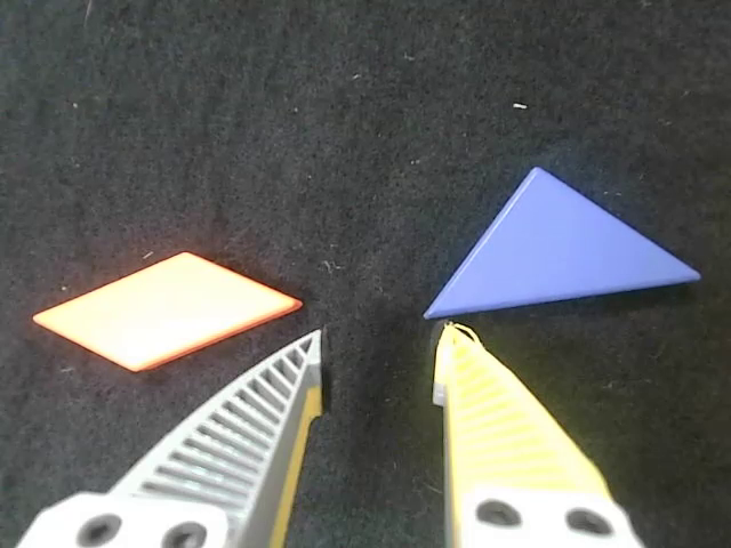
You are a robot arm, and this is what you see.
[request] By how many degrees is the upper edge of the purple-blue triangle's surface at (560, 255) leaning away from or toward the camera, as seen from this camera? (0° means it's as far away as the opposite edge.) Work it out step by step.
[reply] Normal (right, down, forward): [-0.11, -0.07, -0.99]
Result: 6° away from the camera
